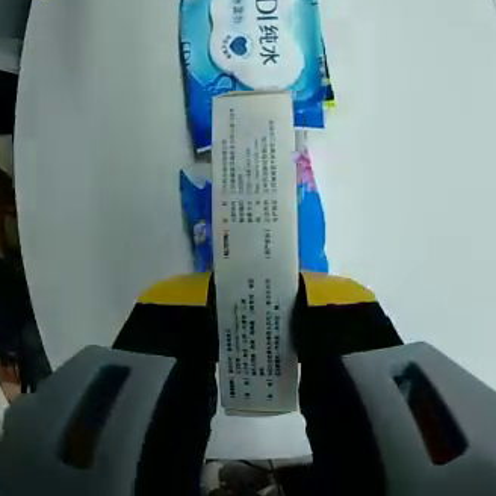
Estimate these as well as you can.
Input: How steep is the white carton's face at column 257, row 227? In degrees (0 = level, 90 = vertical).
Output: 8 deg
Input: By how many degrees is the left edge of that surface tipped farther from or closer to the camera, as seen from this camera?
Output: 6 deg farther from the camera
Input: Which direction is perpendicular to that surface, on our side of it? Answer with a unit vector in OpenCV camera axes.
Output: (-0.13, 0.09, -0.99)
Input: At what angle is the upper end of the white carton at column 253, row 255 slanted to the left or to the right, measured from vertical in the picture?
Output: 1 deg to the left
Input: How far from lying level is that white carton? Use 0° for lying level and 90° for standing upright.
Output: 7 deg
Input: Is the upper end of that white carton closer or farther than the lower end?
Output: closer
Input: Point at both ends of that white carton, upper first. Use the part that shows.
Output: column 251, row 92 and column 256, row 414
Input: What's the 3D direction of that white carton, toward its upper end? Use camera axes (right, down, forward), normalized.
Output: (-0.01, -1.00, -0.09)
